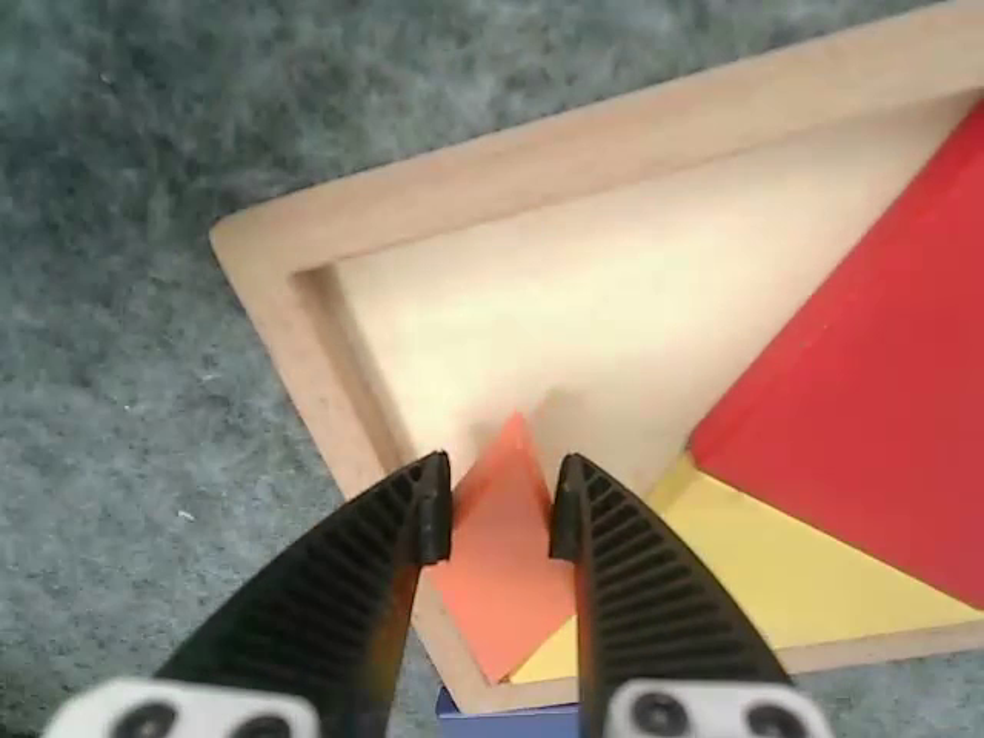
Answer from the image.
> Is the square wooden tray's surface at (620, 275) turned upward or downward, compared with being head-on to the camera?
down
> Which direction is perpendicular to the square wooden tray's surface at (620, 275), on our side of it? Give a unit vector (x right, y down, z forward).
[-0.05, 0.52, -0.85]
